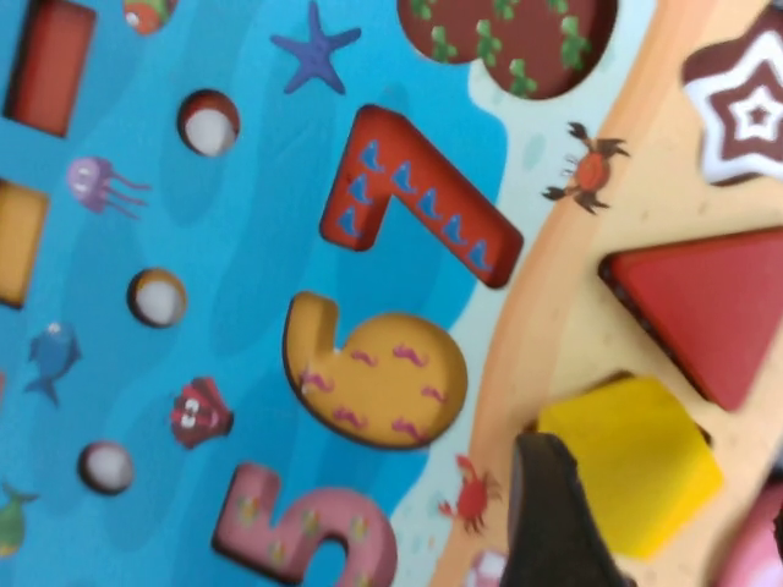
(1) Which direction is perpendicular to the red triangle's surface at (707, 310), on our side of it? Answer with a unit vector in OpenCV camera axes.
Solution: (-0.01, 0.15, -0.99)
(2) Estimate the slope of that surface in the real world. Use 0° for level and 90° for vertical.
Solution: 4°
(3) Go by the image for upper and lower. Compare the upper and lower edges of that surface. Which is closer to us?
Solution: upper
